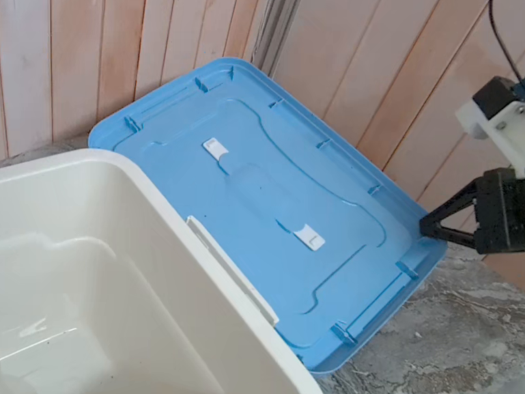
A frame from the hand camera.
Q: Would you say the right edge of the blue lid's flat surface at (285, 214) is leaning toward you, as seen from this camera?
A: no
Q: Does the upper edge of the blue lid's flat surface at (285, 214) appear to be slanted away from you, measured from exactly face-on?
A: yes
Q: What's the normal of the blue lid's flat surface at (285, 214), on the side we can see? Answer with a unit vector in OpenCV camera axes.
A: x=0.25, y=-0.62, z=-0.75
